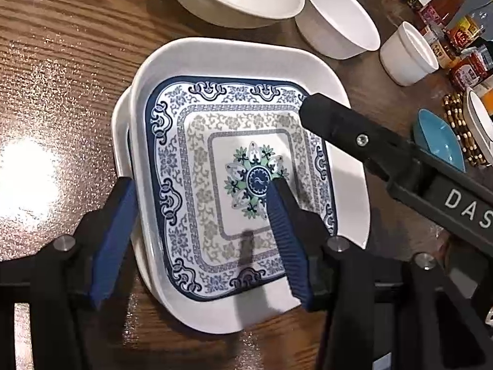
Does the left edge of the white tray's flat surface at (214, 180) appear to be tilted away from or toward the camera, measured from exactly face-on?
Toward the camera.
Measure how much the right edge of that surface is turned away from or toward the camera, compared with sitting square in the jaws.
24° away from the camera.
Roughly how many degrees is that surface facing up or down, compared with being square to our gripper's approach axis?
32° up.
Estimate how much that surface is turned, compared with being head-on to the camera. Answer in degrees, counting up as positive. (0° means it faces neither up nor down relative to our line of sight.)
3
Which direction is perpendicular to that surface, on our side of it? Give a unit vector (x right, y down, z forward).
(0.53, -0.04, -0.85)
